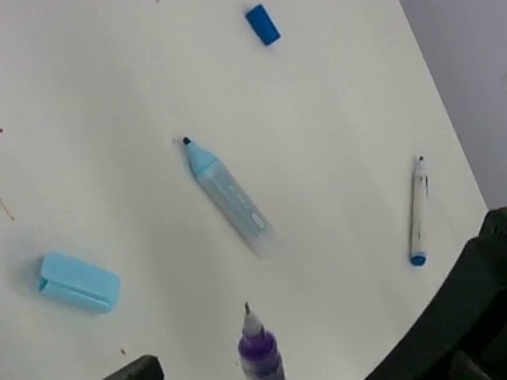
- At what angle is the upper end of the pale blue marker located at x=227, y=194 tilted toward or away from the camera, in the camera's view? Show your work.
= Ends: upper x=182, y=139; lower x=269, y=247
Axis, lower to upper (right, down, forward): [-0.61, -0.78, -0.14]
Result: Toward by 7 degrees
